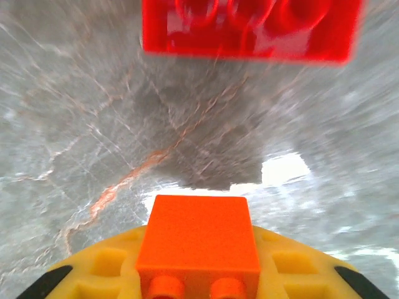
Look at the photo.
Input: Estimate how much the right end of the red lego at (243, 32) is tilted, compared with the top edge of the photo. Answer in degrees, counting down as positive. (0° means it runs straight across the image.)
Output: 2
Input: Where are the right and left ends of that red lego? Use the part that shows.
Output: (355, 36) and (142, 29)
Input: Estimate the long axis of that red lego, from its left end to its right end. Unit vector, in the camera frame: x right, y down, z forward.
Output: (1.00, 0.04, -0.03)
